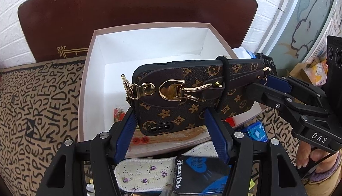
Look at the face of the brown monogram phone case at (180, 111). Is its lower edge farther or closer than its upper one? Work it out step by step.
Normal (right, down, forward): (0.29, 0.50, -0.81)
Result: Farther
